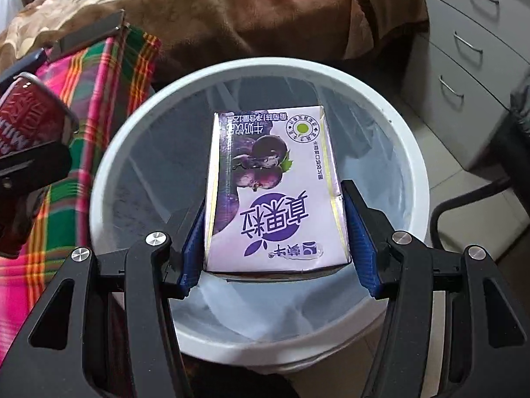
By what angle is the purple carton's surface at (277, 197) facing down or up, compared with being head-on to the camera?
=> 22 degrees up
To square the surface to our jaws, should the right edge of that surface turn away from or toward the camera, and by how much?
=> turn it 3 degrees away from the camera
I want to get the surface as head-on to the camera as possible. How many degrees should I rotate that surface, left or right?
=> turn it 2 degrees right
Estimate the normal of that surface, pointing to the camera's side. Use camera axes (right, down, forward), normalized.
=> x=-0.08, y=-0.37, z=-0.93
